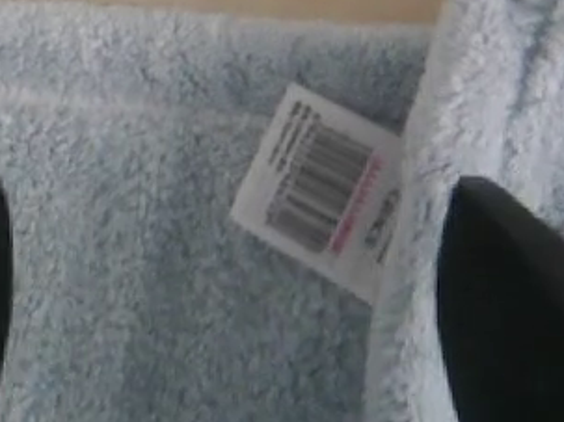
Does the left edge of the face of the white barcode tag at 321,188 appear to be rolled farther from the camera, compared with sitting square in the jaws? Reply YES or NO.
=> YES
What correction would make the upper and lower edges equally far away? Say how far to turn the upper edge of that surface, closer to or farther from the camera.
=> turn it farther from the camera by 5°
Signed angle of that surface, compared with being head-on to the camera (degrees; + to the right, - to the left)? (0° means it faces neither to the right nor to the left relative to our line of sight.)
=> -8
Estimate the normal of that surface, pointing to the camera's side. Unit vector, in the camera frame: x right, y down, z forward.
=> (-0.17, 0.10, -0.98)
